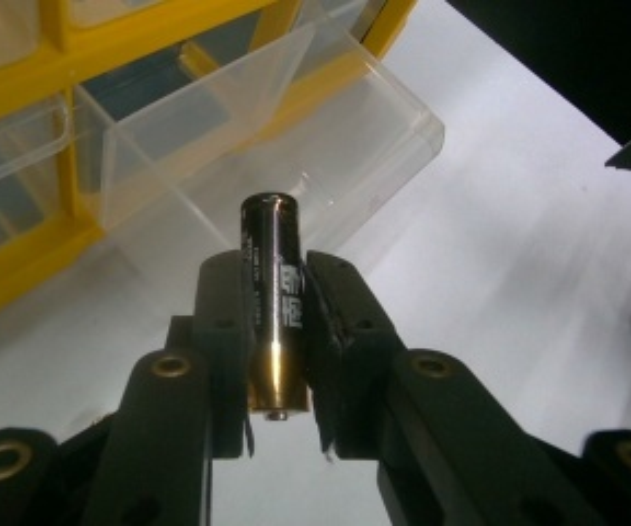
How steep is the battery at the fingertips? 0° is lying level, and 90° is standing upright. 10 degrees
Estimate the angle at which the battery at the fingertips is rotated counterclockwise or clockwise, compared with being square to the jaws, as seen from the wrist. Counterclockwise by 3 degrees
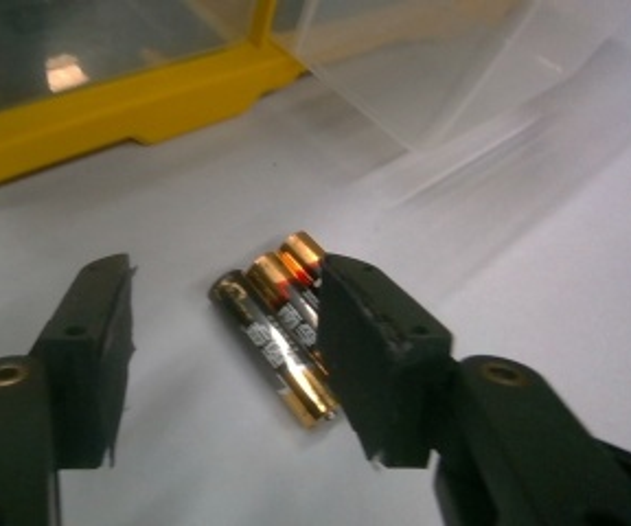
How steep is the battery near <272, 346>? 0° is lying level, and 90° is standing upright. 1 degree
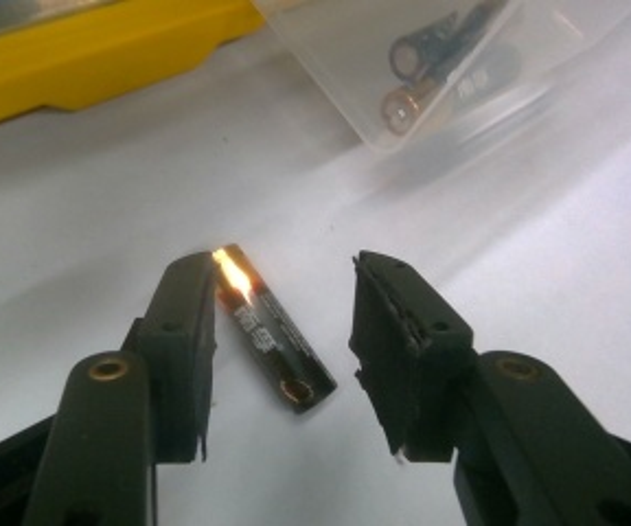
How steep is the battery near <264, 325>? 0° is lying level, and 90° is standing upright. 0 degrees
